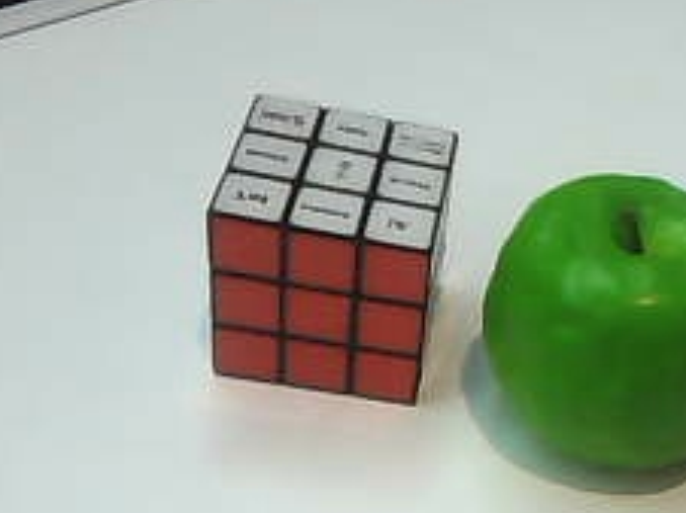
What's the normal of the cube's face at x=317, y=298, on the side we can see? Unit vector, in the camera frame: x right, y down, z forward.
(-0.17, 0.62, -0.77)
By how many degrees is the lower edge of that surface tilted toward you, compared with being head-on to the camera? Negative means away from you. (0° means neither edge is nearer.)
-41
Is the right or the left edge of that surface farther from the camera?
Left.
